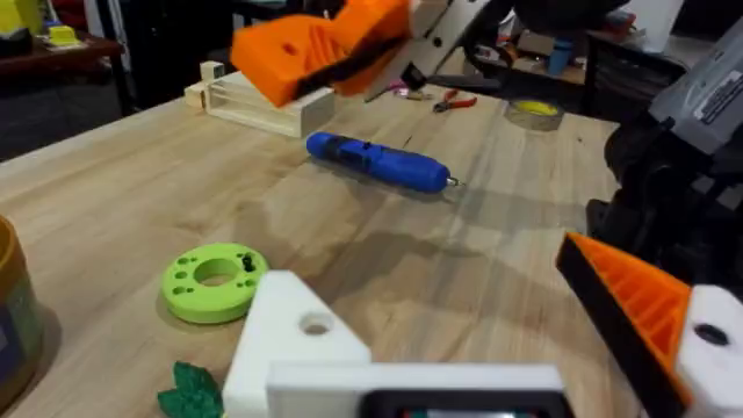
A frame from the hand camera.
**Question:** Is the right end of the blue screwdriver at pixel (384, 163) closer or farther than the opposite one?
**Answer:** closer

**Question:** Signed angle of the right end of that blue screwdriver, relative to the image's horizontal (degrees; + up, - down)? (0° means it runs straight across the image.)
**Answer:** -17

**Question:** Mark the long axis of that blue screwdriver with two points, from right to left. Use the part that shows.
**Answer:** (461, 186) and (307, 139)

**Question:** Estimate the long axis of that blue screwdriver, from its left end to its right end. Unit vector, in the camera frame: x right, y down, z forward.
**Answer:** (0.88, 0.31, -0.35)

